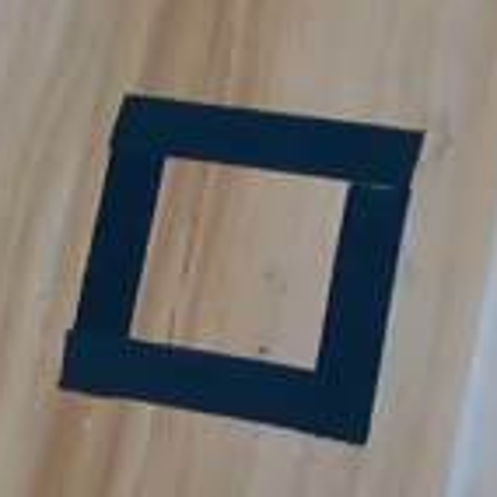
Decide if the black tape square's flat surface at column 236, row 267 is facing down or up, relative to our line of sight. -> up
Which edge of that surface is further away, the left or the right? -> left
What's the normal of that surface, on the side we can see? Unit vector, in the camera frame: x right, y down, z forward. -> (-0.21, -0.25, -0.94)
